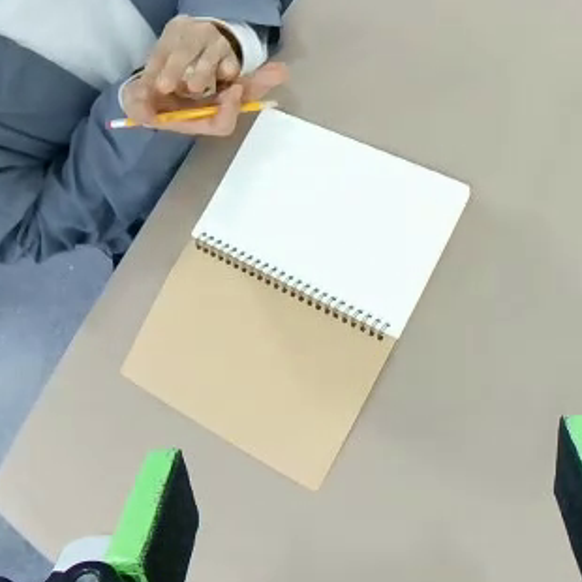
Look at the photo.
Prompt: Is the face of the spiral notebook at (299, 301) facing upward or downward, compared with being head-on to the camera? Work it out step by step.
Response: Normal (right, down, forward): (-0.26, -0.19, -0.95)
Result: up

